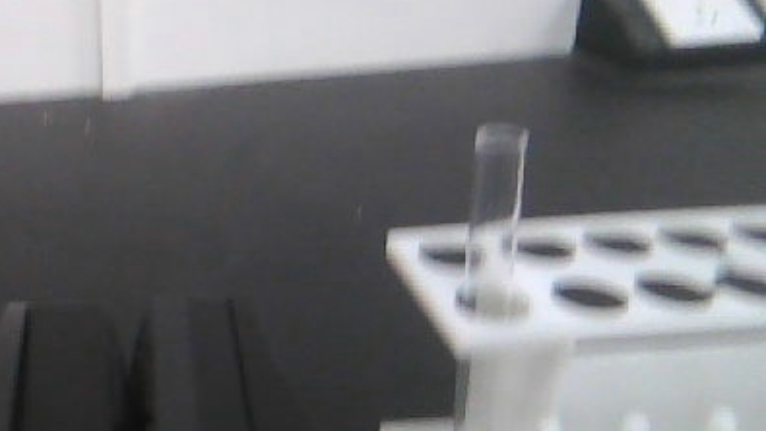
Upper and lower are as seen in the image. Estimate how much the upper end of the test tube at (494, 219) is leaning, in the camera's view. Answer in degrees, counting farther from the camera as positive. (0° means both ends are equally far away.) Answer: -24
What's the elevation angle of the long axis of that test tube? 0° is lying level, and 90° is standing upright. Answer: 88 deg
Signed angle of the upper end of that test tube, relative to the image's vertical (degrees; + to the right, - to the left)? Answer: 5
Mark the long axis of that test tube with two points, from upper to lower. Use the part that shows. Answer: (503, 124) and (486, 316)
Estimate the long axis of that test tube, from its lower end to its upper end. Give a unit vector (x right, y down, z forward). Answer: x=0.05, y=-0.91, z=-0.41
